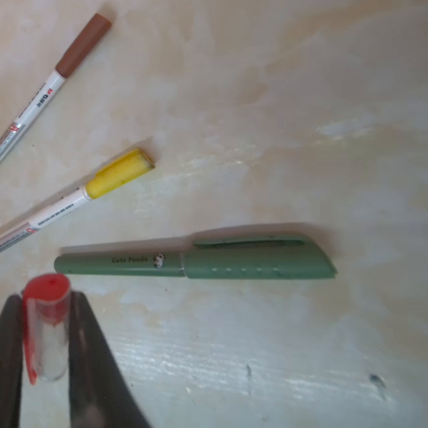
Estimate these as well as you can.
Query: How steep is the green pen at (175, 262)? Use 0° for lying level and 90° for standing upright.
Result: 1°
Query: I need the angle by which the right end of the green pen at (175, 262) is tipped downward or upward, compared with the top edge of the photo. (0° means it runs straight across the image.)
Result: Up by 2°
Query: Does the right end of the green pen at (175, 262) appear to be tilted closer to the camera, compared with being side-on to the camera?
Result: Yes
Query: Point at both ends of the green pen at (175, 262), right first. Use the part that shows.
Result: (331, 256) and (54, 266)
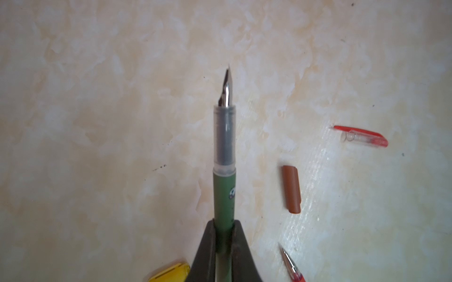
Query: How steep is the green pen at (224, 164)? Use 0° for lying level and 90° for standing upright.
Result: 18°
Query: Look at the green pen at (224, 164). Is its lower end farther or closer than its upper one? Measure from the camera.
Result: Farther
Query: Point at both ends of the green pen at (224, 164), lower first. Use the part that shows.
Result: (222, 281) and (225, 67)
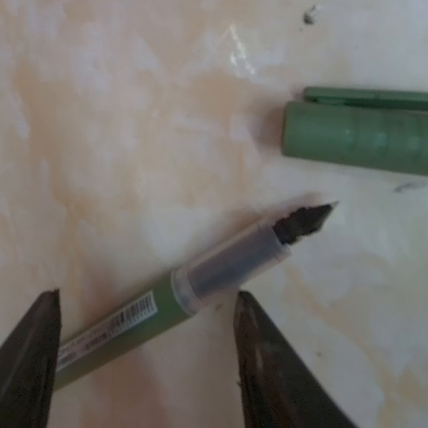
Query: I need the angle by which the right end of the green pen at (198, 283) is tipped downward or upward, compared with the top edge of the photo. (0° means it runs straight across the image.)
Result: Up by 31°
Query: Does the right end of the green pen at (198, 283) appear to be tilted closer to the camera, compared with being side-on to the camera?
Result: Yes
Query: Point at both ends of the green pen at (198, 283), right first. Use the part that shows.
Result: (335, 201) and (50, 372)
